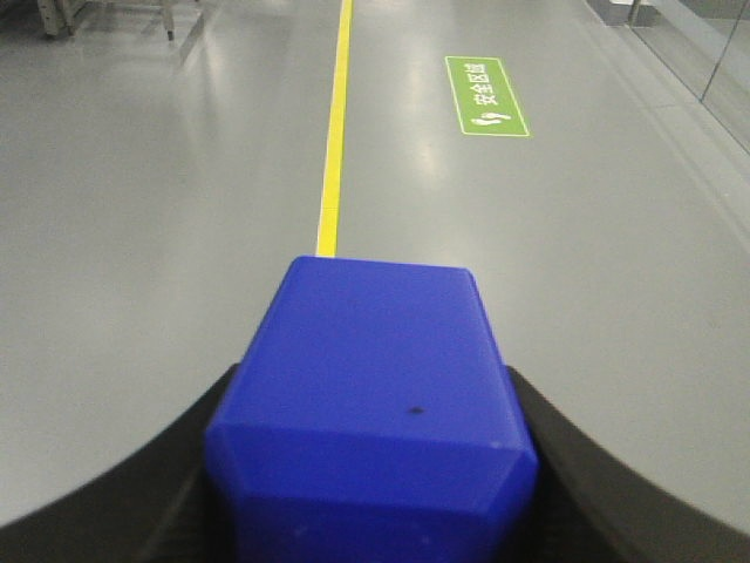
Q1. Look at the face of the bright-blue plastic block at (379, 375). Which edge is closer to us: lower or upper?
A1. lower

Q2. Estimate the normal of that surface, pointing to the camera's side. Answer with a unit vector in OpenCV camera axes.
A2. (0.05, -0.90, -0.44)

